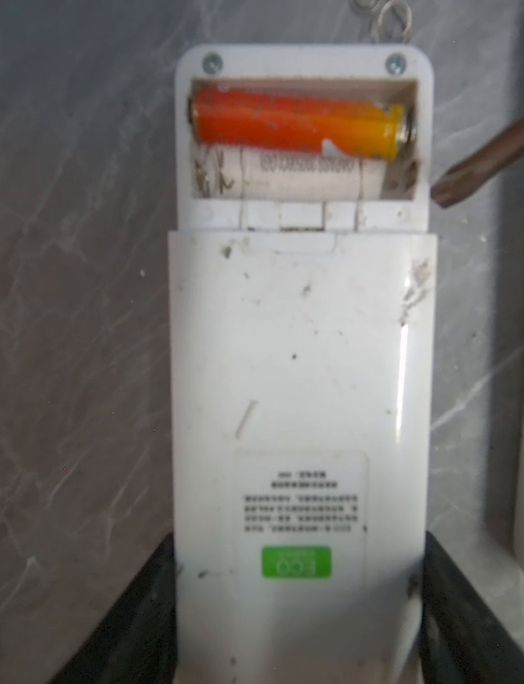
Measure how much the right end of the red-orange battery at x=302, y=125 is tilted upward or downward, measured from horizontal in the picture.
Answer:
downward by 6°
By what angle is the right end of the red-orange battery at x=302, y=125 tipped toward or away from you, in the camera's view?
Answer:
toward me by 5°
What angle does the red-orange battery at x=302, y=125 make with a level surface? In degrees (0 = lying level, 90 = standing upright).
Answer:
6°
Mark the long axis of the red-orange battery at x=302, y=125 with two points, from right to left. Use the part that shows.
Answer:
x=412, y=137 and x=189, y=113
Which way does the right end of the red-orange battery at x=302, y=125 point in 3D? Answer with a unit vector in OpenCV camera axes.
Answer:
[0.98, 0.12, -0.13]
